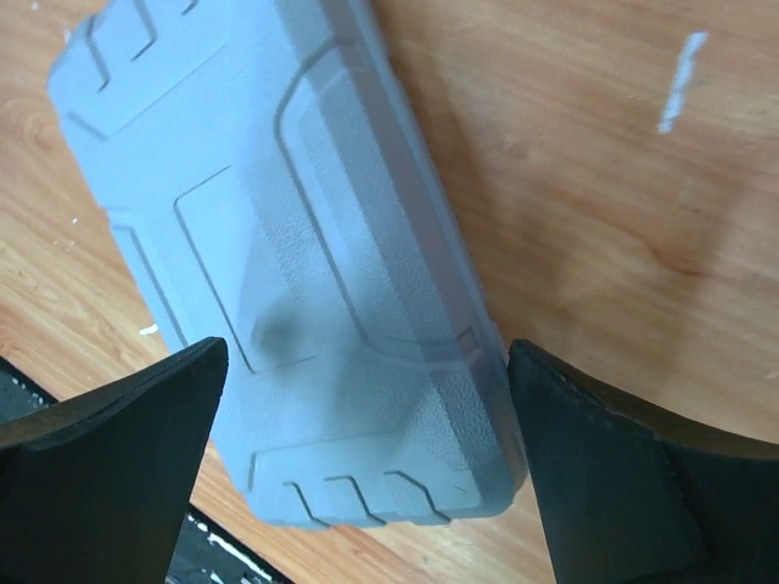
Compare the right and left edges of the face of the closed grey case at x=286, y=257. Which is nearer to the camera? the right edge
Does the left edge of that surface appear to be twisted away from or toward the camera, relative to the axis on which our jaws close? away from the camera
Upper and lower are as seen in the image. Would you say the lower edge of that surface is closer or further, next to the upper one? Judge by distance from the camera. further
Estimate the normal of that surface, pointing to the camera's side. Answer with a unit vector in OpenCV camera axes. [-0.42, 0.28, -0.86]
